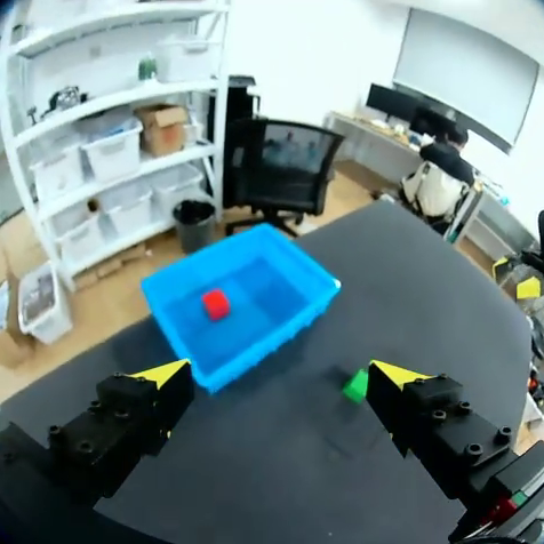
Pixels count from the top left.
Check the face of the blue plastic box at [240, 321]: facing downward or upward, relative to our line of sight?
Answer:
Up.
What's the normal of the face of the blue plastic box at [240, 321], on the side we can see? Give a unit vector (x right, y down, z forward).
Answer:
[0.15, -0.65, -0.75]
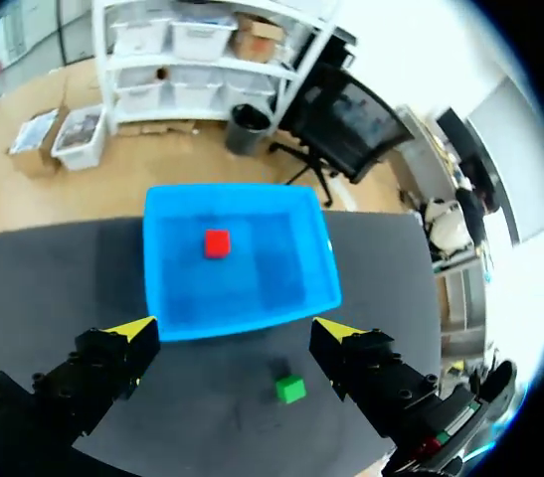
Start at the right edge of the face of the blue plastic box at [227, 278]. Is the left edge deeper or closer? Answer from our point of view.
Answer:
Closer.
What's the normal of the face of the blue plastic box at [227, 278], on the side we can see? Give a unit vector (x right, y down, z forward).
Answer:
[0.41, -0.30, -0.86]
